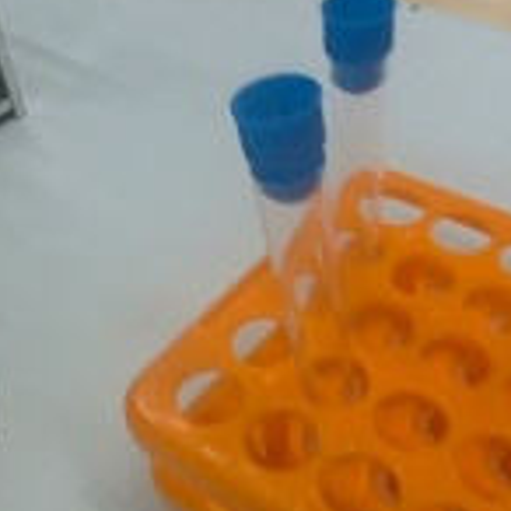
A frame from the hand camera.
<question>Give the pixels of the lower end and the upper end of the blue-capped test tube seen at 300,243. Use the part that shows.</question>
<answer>328,405 and 270,76</answer>
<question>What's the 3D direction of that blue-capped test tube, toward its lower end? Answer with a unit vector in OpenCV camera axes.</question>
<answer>x=0.15, y=0.58, z=0.80</answer>
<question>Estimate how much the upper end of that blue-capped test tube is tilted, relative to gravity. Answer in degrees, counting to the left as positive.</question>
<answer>5</answer>
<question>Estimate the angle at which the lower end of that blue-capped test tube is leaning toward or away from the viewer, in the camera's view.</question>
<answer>away from the viewer by 56 deg</answer>
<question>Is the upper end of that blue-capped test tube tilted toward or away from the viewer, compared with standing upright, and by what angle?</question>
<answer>toward the viewer by 11 deg</answer>
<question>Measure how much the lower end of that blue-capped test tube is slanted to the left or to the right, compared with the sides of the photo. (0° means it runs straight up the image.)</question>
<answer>to the right by 10 deg</answer>
